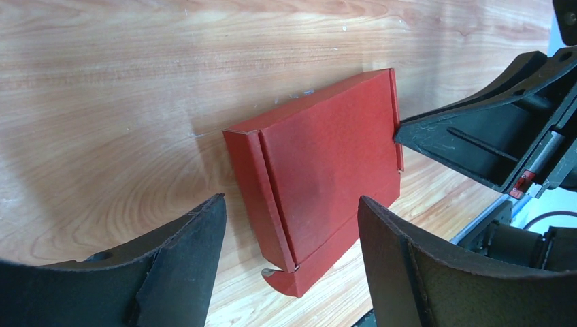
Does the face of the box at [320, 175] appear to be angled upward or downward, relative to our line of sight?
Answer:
down
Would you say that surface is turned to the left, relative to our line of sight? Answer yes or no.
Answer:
no
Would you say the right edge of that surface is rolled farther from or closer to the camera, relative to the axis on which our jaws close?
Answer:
farther
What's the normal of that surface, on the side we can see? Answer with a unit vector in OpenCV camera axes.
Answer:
(0.67, 0.12, -0.73)
